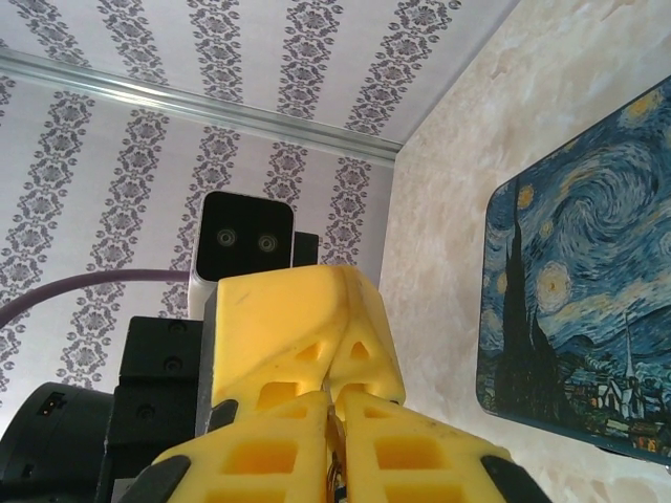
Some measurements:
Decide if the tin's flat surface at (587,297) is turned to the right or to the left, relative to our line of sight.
left
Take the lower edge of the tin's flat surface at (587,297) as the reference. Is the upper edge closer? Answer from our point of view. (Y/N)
N
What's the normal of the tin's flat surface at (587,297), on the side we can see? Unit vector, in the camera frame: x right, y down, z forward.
[-0.97, -0.18, -0.15]
